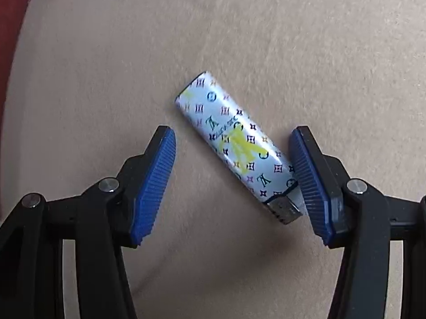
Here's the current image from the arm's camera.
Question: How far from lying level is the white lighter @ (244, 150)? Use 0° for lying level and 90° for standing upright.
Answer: 2°

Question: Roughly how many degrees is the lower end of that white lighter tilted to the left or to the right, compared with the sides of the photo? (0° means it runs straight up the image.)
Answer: right by 40°

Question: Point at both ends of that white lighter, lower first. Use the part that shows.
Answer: (301, 215) and (190, 82)

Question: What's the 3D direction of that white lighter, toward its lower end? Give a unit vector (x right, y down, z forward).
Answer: x=0.62, y=0.79, z=-0.02

